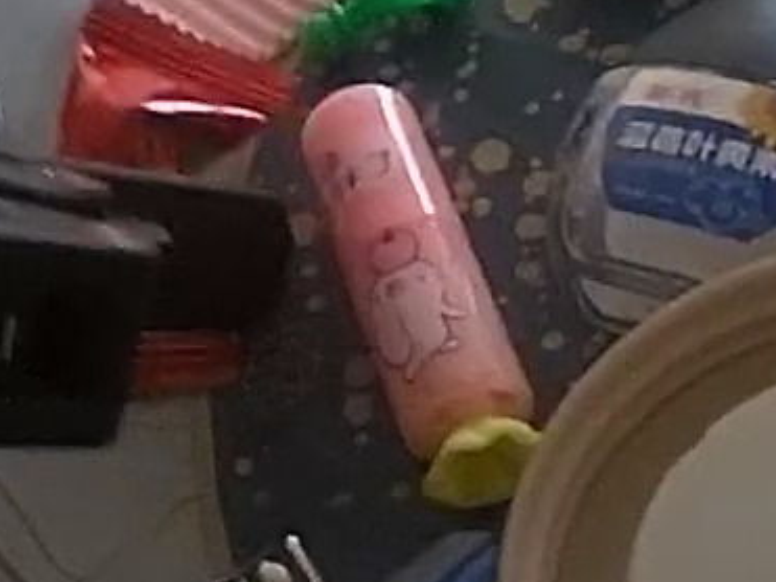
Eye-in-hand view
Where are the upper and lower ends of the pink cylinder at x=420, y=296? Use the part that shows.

x=348, y=87 and x=497, y=502

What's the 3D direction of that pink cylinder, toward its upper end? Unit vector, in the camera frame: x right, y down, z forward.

[-0.27, -0.79, 0.55]

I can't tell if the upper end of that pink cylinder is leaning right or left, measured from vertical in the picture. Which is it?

left

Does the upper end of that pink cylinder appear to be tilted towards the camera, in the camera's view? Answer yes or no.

no

